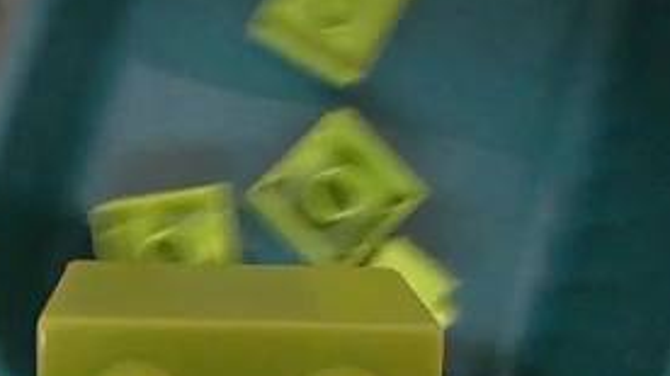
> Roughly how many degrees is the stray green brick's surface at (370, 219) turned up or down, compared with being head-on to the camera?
up by 2 degrees
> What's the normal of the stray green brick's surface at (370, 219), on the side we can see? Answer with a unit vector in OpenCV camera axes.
[0.10, -0.06, -0.99]
